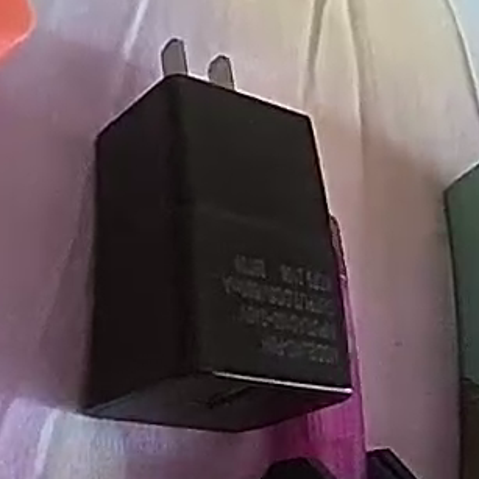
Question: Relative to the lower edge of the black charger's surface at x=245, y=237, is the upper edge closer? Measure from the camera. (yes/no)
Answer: No.

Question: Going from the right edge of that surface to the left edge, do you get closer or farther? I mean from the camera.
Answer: Closer.

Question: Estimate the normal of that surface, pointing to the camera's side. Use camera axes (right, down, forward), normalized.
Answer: [0.66, -0.37, -0.65]

